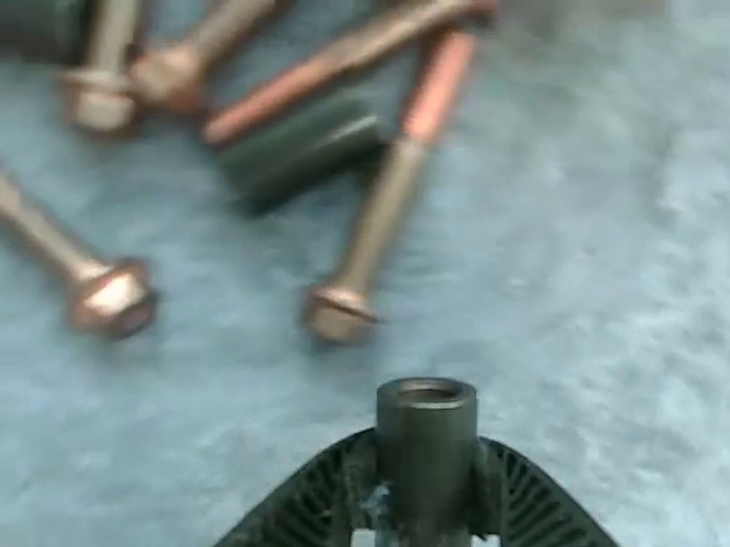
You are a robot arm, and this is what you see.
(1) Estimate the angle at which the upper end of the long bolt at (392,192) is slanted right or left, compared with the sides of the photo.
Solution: 24° right.
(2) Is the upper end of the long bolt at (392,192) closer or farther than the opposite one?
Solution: Farther.
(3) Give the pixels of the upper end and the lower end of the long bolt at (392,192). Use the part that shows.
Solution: (463,30) and (327,339)
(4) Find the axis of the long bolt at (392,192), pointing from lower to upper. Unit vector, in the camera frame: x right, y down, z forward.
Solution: (0.40, -0.91, 0.09)
